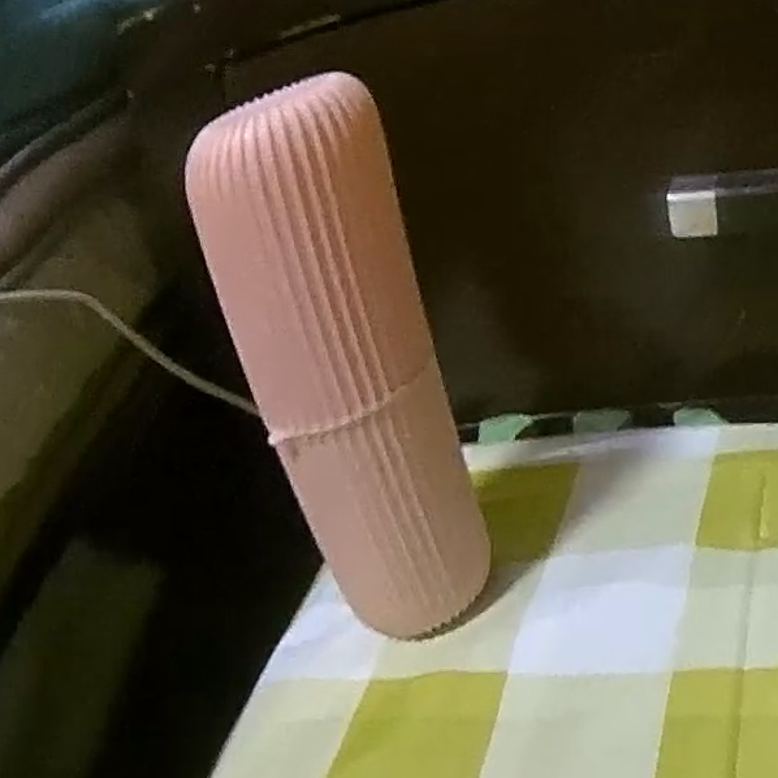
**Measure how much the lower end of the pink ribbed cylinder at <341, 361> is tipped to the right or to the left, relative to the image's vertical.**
17° right

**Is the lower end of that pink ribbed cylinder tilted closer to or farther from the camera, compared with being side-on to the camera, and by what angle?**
24° farther

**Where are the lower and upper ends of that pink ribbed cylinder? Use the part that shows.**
<437, 629> and <273, 91>

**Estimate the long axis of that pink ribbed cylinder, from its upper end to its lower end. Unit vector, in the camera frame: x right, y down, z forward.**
[0.31, 0.86, 0.41]

